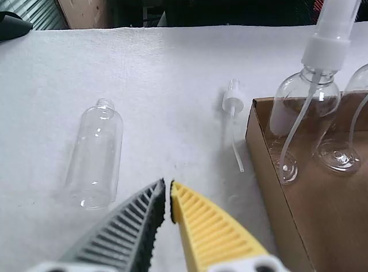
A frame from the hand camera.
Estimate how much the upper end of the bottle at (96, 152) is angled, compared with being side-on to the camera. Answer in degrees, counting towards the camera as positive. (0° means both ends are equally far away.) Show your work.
Ends: upper (105, 99); lower (86, 208)
Axis, lower to upper (right, down, forward): x=-0.09, y=-0.75, z=0.66
Result: -39
